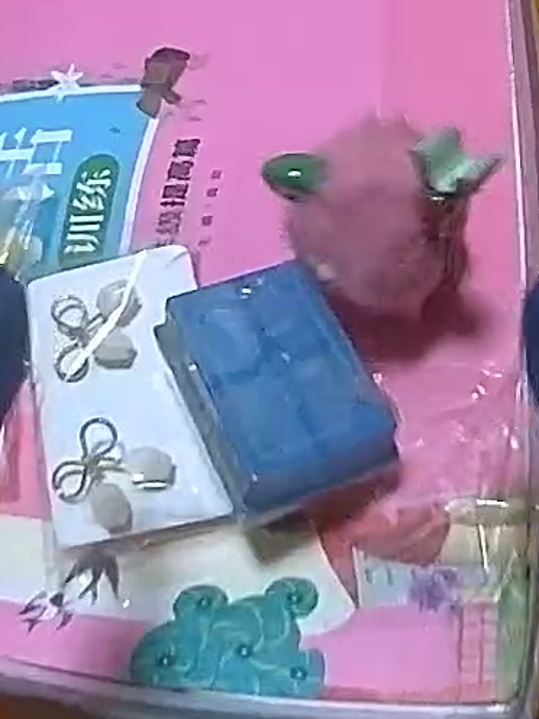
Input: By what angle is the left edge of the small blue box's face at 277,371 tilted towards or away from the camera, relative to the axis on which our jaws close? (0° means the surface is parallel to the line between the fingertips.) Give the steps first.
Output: Normal (right, down, forward): (0.01, -0.43, -0.90)
Line between the fingertips: (1.00, 0.00, 0.00)
Result: 0 deg
